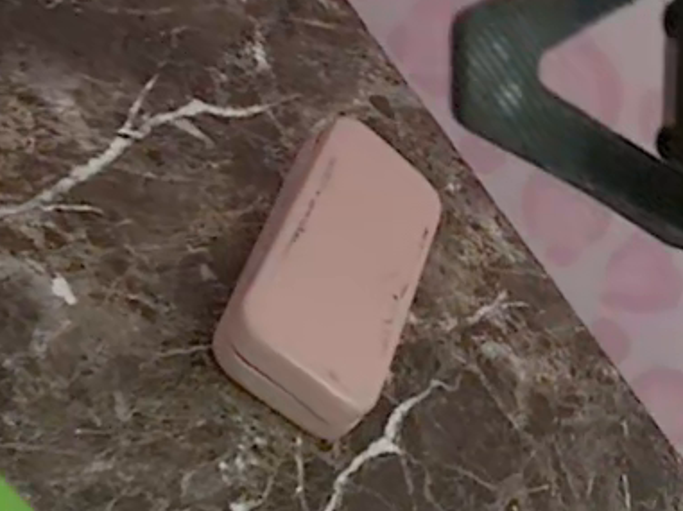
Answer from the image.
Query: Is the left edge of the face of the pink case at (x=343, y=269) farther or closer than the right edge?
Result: Closer.
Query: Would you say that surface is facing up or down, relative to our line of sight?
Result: Up.
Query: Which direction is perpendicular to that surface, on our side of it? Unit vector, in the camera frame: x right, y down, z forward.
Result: [0.59, -0.53, -0.61]
